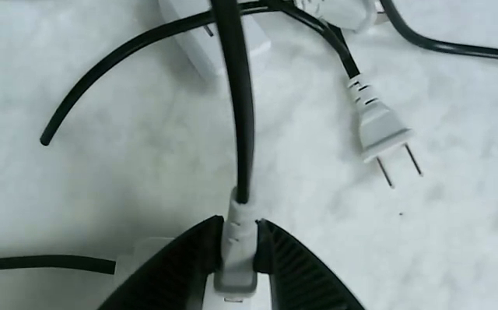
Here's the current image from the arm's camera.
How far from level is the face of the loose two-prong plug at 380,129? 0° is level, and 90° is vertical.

14 deg

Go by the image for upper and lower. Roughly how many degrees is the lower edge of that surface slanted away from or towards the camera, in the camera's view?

Towards by 6 deg

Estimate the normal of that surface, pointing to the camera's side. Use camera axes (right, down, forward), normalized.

(-0.17, -0.03, -0.98)

